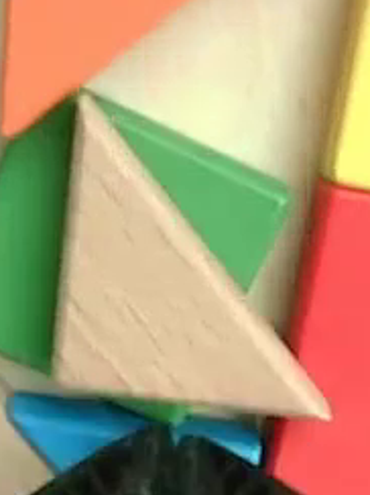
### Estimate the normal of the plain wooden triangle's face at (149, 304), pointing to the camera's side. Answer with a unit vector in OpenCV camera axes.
x=-0.01, y=0.23, z=-0.97

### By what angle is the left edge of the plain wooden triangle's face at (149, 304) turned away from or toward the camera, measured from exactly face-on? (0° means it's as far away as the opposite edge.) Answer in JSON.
{"direction": "away", "degrees": 3}

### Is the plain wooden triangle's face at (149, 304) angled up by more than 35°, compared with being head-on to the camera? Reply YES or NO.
NO

